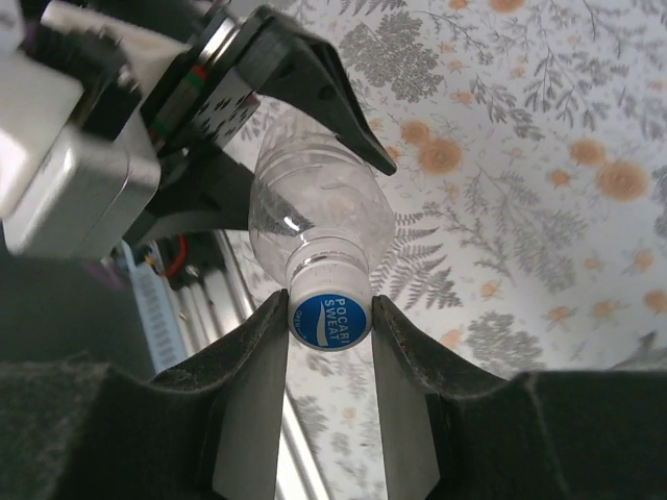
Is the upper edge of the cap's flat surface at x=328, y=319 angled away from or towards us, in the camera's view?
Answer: towards
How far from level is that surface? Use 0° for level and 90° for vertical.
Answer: 49°
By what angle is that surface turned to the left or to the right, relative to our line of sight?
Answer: 2° right
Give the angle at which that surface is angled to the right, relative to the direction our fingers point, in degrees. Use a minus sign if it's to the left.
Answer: 3
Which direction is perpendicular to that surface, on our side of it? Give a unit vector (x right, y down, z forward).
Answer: (0.04, 0.46, -0.89)
